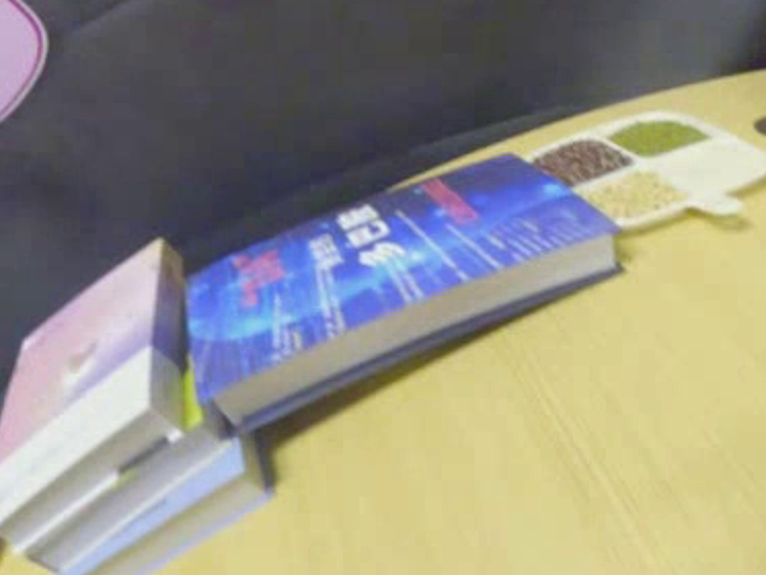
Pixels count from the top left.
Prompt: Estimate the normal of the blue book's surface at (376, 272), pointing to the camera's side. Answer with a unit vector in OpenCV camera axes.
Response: [-0.31, -0.80, -0.52]

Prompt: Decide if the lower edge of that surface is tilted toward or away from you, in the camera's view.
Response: toward

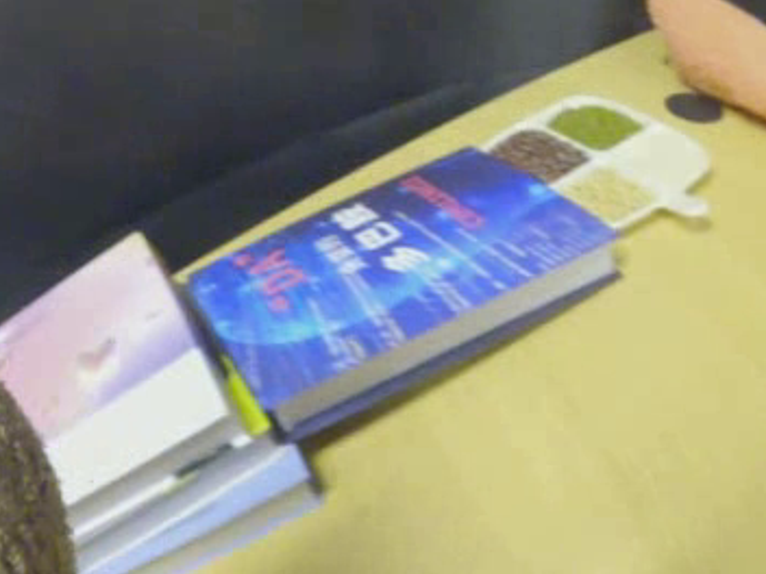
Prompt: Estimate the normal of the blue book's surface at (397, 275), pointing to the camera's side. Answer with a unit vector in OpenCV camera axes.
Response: [-0.21, -0.77, -0.60]

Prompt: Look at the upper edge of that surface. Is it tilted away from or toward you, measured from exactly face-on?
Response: away

